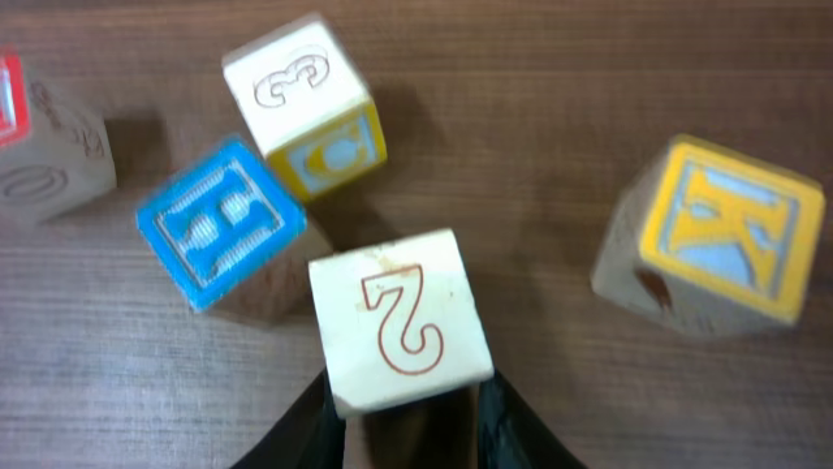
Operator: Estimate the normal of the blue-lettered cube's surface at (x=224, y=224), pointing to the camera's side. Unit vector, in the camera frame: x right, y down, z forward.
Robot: x=-0.05, y=-0.33, z=-0.94
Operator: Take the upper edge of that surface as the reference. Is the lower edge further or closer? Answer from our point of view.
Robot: closer
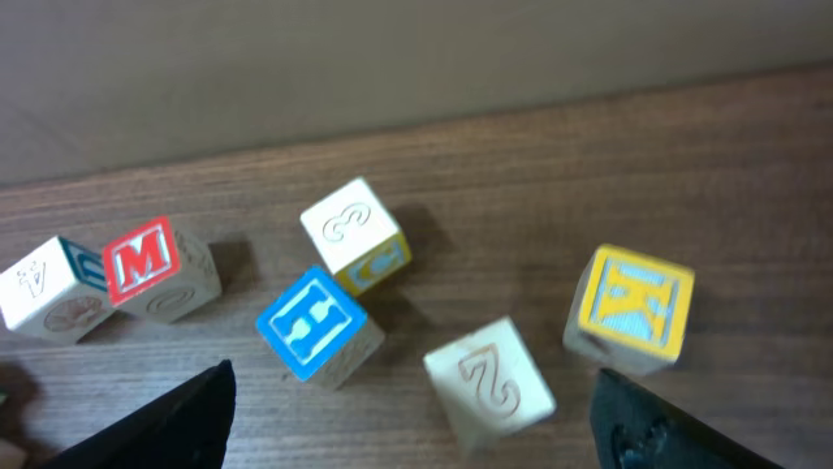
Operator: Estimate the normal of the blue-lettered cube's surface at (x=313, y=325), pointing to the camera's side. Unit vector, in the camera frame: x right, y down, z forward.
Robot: x=-0.13, y=-0.44, z=-0.89
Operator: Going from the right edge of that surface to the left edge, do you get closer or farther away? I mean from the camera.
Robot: farther away
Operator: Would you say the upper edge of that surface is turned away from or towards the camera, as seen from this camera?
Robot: away from the camera
